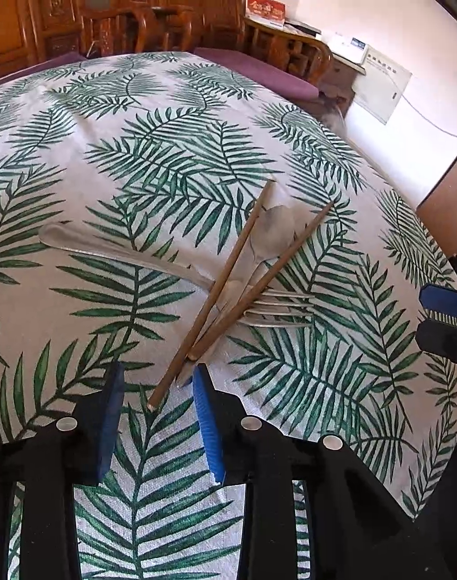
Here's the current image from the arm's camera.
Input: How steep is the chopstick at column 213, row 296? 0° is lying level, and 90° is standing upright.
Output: 0 degrees.
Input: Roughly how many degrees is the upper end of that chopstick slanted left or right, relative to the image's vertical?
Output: 28 degrees right.
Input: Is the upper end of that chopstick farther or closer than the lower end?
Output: Farther.
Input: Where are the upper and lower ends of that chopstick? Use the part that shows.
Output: column 270, row 179 and column 149, row 409
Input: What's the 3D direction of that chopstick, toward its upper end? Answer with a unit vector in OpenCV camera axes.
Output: [0.37, -0.75, 0.55]
